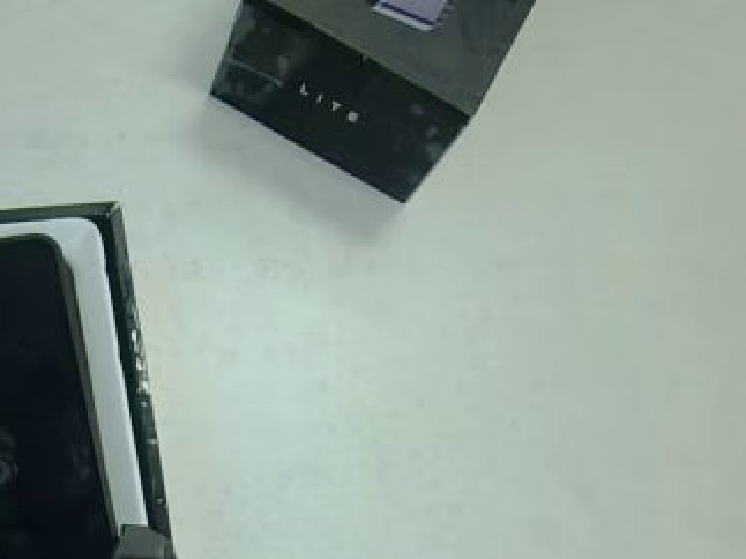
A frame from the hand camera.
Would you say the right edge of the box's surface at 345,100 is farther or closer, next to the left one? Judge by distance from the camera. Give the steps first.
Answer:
Normal (right, down, forward): [-0.30, 0.62, -0.73]
Result: Closer
